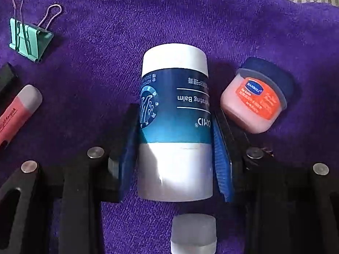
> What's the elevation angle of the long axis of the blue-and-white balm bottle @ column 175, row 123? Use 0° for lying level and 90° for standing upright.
1°
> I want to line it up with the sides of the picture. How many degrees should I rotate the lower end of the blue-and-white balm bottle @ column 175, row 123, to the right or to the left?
turn it left by 1°
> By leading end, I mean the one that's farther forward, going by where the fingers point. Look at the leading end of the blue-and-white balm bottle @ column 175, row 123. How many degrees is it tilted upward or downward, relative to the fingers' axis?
up by 50°
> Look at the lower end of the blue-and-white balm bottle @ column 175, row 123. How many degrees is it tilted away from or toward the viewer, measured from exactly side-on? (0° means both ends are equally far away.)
toward by 8°
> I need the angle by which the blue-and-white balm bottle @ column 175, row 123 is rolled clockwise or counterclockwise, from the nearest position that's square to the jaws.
CCW by 2°
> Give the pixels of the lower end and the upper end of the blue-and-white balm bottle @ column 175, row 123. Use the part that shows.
column 177, row 201 and column 173, row 43
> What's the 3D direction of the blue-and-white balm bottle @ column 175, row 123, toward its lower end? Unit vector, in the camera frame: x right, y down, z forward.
(0.02, 0.99, -0.11)
